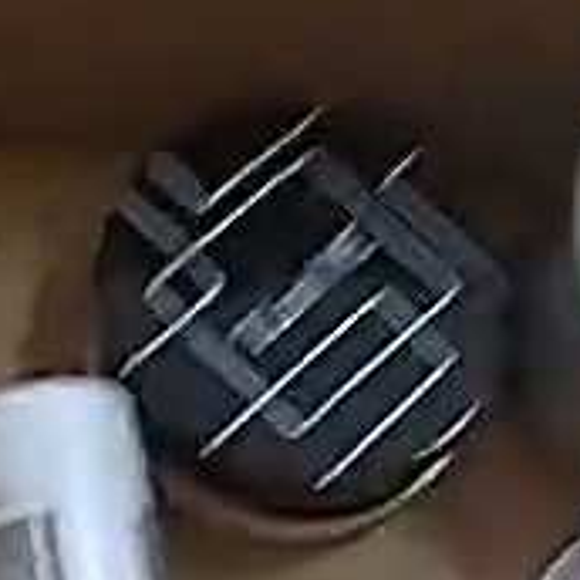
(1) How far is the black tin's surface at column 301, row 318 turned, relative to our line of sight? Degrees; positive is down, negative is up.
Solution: -27
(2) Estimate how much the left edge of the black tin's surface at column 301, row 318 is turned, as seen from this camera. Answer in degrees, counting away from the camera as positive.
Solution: -12
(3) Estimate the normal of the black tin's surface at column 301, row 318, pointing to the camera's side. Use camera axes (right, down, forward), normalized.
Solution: x=0.18, y=-0.45, z=-0.87
